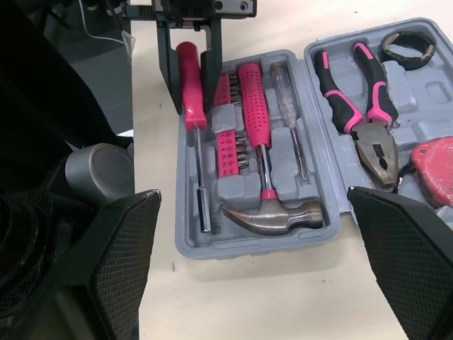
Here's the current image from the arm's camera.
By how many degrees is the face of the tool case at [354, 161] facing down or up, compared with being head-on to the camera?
32° up

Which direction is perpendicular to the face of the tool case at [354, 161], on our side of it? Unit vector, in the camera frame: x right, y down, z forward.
x=-0.22, y=-0.51, z=-0.83

